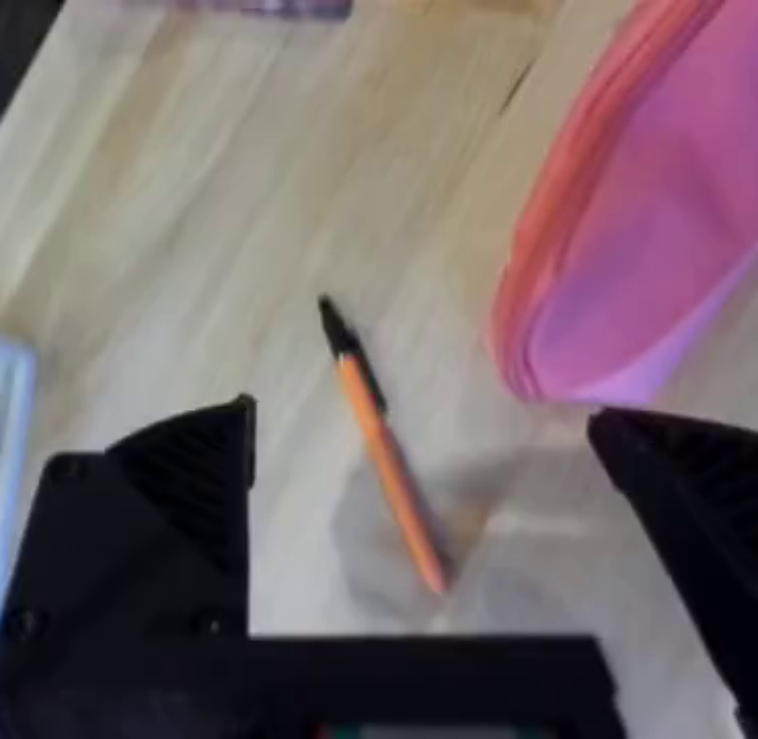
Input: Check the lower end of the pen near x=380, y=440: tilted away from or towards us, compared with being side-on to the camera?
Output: Towards.
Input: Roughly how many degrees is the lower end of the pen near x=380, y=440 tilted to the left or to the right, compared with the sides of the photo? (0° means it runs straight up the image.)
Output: Right by 21°.
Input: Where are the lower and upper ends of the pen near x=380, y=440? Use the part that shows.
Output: x=438, y=593 and x=325, y=295
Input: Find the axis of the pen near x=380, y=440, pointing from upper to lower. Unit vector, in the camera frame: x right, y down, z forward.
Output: [0.35, 0.89, -0.28]
